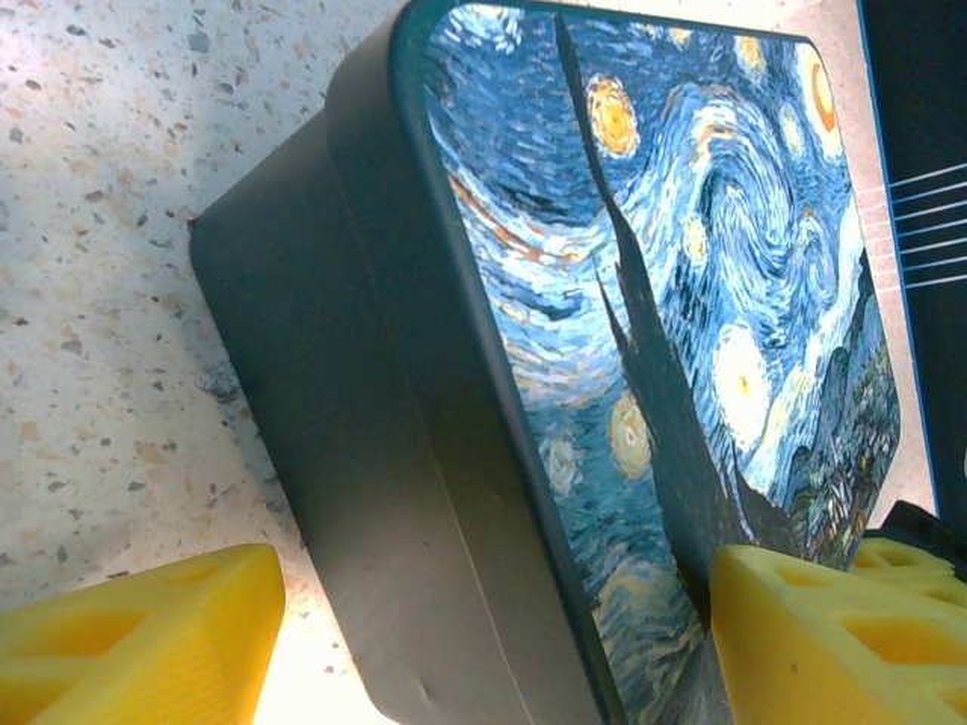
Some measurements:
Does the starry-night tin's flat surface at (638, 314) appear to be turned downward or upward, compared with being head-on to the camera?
up
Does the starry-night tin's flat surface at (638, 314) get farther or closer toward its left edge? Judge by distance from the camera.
closer
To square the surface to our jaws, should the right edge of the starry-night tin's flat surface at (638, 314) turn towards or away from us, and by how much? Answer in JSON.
{"turn": "towards", "degrees": 44}
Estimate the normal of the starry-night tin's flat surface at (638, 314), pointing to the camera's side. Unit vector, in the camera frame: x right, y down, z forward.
[0.68, -0.10, -0.73]
